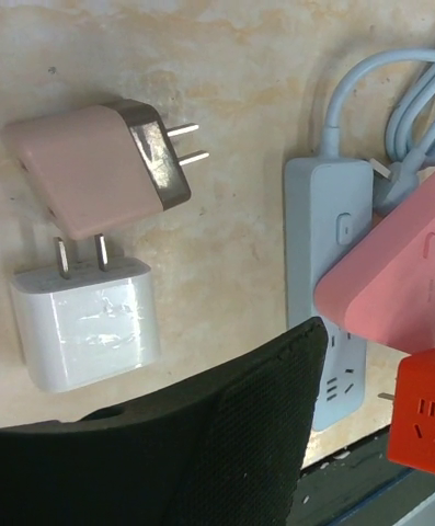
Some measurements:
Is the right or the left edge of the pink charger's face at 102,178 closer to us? The left edge
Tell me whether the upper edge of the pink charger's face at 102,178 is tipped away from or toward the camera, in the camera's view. Toward the camera
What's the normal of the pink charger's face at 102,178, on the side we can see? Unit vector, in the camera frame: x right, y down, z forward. [0.40, 0.32, -0.86]
